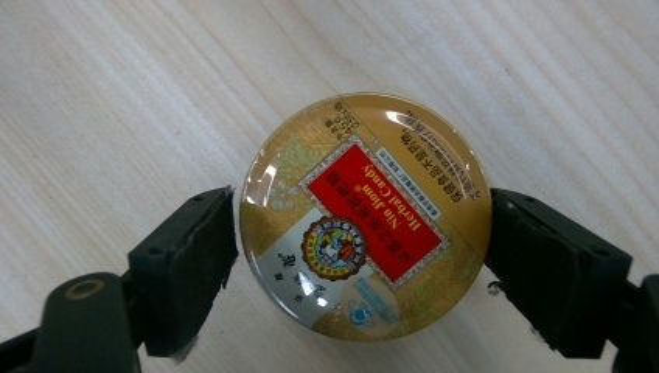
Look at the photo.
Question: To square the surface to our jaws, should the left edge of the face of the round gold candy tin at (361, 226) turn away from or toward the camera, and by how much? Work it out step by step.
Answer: Normal (right, down, forward): x=0.00, y=0.05, z=-1.00
Line between the fingertips: x=1.00, y=0.01, z=0.01
Result: 0°

